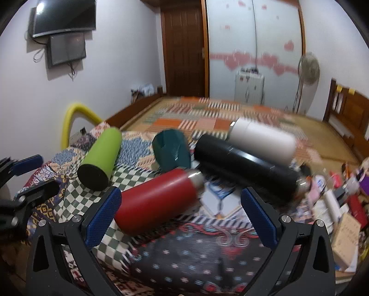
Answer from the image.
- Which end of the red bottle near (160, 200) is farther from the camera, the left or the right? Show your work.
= Ends: left (117, 224); right (201, 174)
Axis, right to left (right, down, forward): (-0.78, 0.40, -0.48)
Result: the right end
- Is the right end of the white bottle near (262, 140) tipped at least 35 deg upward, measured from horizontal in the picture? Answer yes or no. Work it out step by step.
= Ends: right (295, 154); left (229, 127)
Result: no
